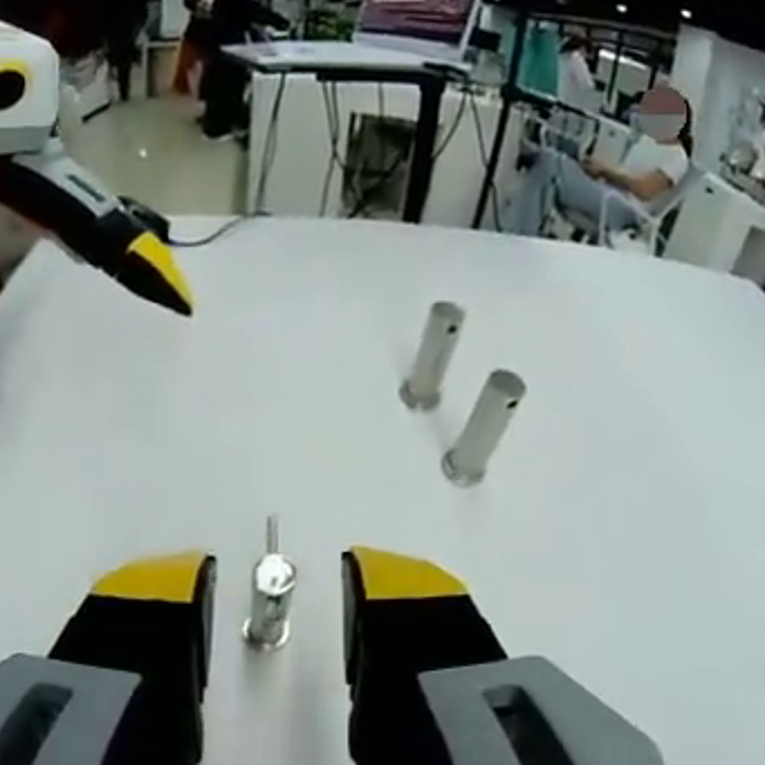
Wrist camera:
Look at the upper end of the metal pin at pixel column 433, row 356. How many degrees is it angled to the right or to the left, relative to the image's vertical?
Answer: 19° to the right
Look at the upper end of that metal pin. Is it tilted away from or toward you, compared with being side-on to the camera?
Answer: toward me
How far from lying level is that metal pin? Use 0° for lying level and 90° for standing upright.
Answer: 88°
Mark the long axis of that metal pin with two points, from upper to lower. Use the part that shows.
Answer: column 451, row 302 and column 414, row 409
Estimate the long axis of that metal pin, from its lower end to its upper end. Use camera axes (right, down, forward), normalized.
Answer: [0.22, -0.74, -0.63]
